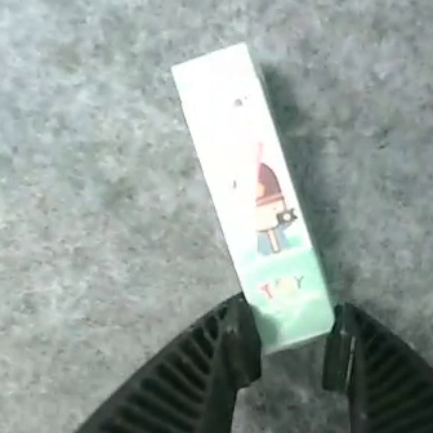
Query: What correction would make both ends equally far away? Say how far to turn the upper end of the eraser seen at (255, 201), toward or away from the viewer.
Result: turn it away from the viewer by 1°
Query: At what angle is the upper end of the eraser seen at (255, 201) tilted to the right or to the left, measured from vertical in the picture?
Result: left by 20°
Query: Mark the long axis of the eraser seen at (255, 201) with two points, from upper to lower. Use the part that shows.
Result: (203, 54) and (305, 341)
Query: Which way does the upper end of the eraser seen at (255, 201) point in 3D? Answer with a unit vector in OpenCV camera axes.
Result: [-0.34, -0.94, -0.02]
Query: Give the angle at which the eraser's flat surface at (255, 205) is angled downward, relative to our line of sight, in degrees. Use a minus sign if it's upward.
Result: 4
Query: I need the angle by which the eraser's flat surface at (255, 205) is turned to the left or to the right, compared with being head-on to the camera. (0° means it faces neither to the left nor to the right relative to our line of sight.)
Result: left by 8°
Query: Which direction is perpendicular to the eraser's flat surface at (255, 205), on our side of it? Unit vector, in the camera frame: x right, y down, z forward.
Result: [-0.21, 0.09, -0.97]
